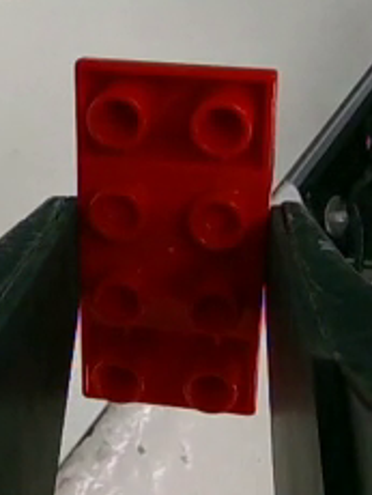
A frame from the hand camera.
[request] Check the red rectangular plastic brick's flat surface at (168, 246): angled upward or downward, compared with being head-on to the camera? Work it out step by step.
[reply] Normal (right, down, forward): (-0.13, 0.38, -0.92)
Result: Down
